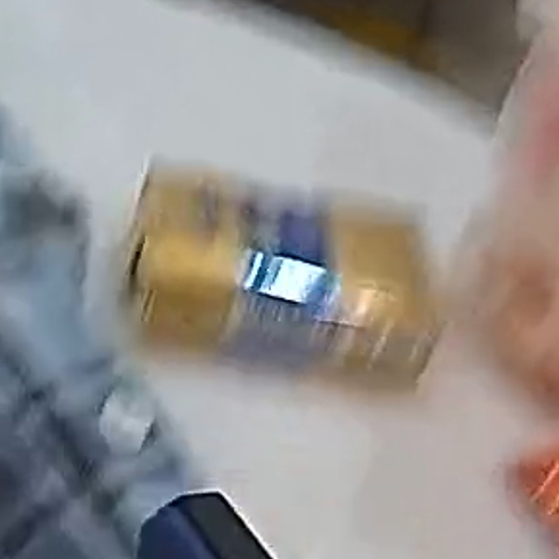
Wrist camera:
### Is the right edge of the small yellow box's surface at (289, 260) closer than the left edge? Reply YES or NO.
NO

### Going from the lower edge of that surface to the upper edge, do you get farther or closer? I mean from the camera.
Farther

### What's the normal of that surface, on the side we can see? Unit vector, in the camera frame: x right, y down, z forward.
(0.28, -0.74, -0.61)

